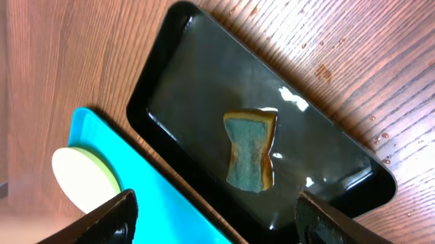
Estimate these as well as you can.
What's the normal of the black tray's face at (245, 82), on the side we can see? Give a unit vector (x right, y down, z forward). x=-0.45, y=0.32, z=-0.83
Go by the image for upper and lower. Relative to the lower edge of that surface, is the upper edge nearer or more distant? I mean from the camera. nearer
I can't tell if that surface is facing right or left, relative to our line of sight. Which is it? left
